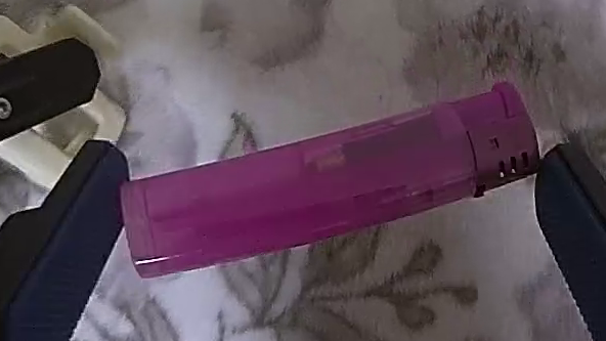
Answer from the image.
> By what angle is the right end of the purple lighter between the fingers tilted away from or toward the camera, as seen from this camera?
3° away
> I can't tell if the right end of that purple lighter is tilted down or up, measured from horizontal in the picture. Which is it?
up
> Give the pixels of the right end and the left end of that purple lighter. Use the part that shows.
column 531, row 120 and column 126, row 237
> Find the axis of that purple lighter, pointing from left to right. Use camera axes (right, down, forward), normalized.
[0.96, -0.28, 0.01]
